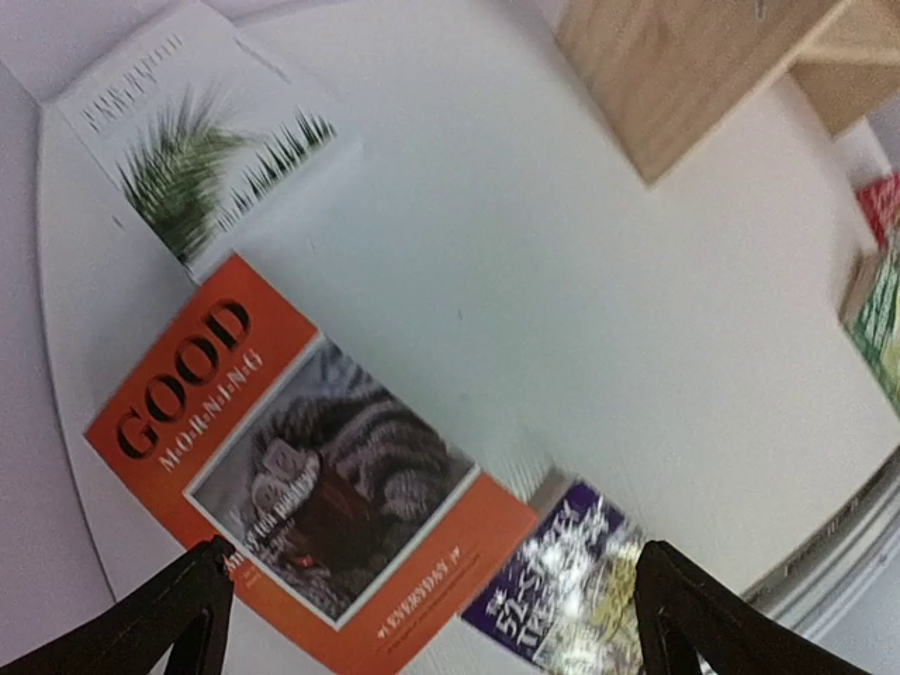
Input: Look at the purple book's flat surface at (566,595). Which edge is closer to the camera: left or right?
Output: The left edge.
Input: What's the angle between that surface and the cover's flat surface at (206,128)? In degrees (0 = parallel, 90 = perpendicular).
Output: 2 degrees.
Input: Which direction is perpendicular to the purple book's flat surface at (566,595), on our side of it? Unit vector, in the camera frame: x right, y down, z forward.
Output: x=0.11, y=-0.21, z=-0.97
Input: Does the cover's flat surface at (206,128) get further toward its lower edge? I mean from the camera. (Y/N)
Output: N
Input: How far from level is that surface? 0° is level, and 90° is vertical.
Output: 1 degree.
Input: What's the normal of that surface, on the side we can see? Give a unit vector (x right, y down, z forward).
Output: x=0.13, y=-0.19, z=-0.97
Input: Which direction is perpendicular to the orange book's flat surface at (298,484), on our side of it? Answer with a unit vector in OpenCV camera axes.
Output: x=0.12, y=-0.18, z=-0.98
